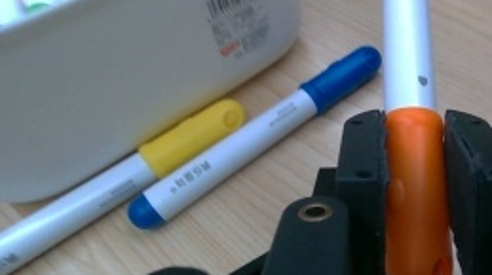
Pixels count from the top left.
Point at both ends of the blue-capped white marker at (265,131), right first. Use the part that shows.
(378,51) and (133,223)
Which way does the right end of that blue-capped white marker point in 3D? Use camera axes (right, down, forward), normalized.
(0.80, -0.58, 0.14)
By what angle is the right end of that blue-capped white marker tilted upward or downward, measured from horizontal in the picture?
35 degrees up
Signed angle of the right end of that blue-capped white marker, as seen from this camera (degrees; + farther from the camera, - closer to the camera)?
12
